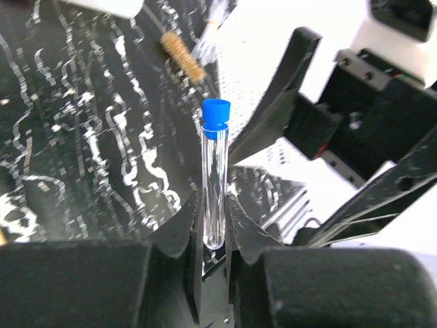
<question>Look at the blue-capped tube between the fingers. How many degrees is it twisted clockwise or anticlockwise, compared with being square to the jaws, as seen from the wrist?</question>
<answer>1 degree clockwise</answer>
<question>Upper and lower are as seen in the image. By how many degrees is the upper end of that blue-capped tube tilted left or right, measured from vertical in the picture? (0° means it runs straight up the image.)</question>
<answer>1 degree right</answer>
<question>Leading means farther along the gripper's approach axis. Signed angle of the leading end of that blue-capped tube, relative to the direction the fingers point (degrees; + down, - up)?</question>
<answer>-73</answer>
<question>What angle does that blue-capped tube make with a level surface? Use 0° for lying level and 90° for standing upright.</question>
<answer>30 degrees</answer>
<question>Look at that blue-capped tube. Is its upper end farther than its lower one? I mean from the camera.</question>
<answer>no</answer>
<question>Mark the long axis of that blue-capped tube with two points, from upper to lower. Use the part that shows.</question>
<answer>216,99 and 213,249</answer>
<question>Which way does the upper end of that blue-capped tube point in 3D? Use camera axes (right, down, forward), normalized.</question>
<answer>(0.02, -0.85, -0.53)</answer>
